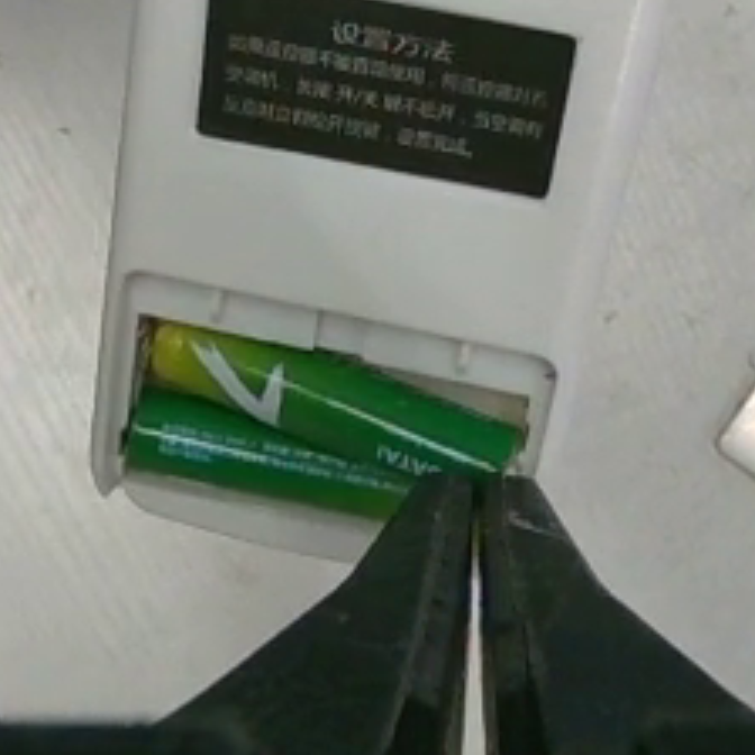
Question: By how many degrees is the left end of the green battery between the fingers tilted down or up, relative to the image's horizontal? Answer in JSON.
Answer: {"direction": "up", "degrees": 18}

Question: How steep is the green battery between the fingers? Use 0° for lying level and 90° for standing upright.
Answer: 9°

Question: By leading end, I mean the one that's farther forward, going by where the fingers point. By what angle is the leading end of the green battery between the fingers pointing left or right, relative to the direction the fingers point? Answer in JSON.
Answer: {"direction": "left", "degrees": 74}

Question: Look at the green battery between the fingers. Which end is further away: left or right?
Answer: Left

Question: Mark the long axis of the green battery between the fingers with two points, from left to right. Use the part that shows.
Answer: (147, 345) and (514, 464)

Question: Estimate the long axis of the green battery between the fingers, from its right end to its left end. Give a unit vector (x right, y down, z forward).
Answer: (-0.94, -0.30, 0.13)

